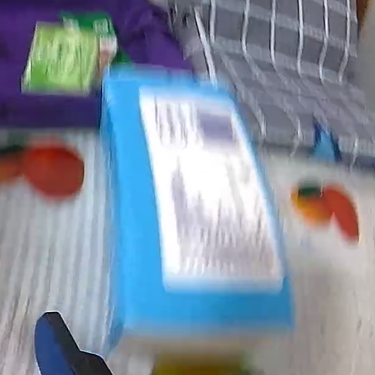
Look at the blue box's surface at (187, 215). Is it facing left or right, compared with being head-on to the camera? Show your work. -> Normal (right, down, forward): (0.31, -0.59, -0.74)
Result: Right
